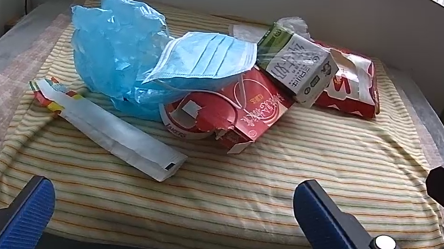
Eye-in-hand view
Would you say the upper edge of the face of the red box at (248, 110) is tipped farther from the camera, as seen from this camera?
Yes
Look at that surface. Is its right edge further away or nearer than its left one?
Further away
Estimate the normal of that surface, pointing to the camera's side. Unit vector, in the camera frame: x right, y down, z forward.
(0.44, -0.69, -0.58)
